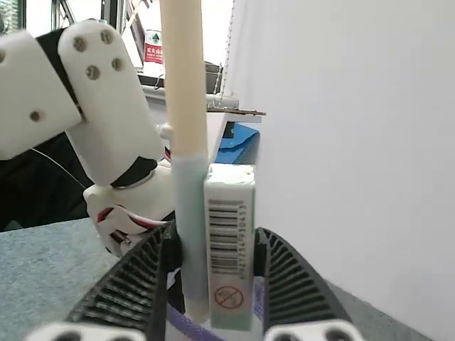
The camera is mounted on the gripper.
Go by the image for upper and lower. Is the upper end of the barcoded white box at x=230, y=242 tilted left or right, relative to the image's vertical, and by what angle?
Left by 1°.
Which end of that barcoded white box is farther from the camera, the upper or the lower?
Lower.
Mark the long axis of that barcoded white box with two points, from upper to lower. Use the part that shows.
x=229, y=163 and x=230, y=330
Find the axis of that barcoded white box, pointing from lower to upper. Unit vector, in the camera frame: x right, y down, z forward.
x=-0.01, y=-0.93, z=-0.37
